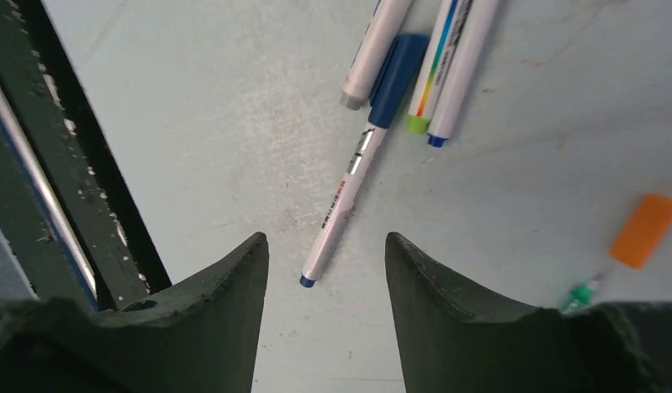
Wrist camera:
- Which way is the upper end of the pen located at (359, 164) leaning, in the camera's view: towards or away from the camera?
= Towards the camera
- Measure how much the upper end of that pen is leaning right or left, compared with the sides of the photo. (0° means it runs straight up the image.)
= Right by 23 deg
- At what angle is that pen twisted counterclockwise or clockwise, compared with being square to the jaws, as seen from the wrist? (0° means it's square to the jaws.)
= Clockwise by 22 deg
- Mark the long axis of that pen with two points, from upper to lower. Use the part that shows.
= (415, 31) and (306, 287)
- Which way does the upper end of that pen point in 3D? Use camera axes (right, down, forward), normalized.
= x=0.35, y=-0.85, z=-0.40
